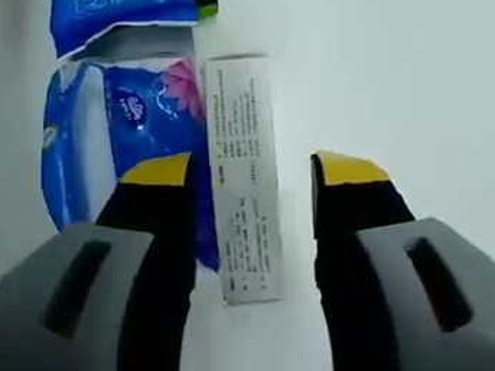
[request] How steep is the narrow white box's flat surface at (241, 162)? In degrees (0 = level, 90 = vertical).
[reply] 2°
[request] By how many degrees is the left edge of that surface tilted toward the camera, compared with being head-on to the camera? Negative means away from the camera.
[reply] -2
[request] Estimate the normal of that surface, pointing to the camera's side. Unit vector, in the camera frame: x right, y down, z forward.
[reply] x=-0.01, y=0.16, z=-0.99
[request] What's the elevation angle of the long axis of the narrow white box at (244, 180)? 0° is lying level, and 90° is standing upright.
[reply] 0°
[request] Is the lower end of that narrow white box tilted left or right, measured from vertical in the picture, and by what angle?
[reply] 5° right
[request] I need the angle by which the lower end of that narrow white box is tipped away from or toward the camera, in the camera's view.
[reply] 10° away
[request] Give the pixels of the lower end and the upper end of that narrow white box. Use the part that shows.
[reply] (255, 303) and (235, 54)
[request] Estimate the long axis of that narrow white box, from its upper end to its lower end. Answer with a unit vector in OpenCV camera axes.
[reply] x=0.07, y=0.98, z=0.17
